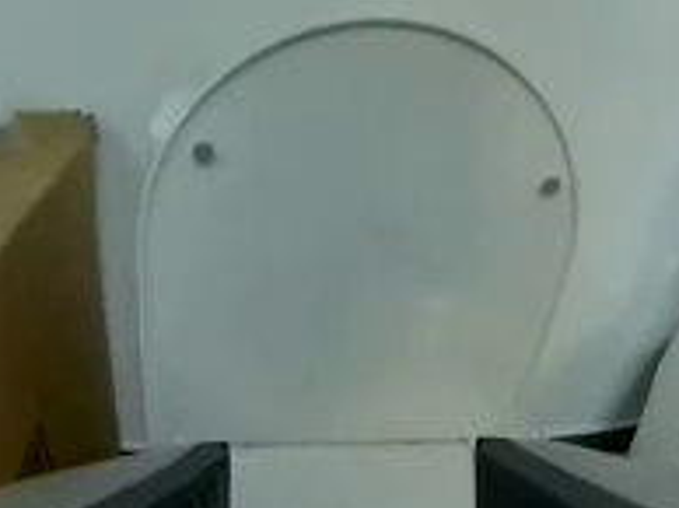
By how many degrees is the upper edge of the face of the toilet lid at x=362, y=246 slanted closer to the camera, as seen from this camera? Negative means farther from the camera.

26

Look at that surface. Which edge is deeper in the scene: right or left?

right

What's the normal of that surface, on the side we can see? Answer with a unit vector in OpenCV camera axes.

(0.16, 0.44, -0.88)

